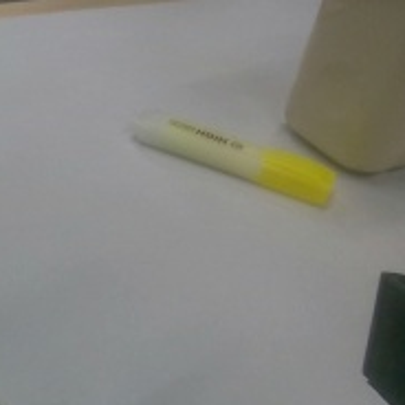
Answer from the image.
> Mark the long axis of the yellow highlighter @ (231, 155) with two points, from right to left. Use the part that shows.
(333, 190) and (135, 122)
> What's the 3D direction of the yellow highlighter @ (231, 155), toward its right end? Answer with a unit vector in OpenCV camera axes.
x=0.93, y=0.36, z=-0.12
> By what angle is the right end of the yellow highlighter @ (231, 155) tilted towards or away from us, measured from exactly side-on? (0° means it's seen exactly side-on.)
6 degrees towards
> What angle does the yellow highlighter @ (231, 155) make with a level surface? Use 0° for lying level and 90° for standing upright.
0 degrees
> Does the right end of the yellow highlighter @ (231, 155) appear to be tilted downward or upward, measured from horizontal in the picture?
down
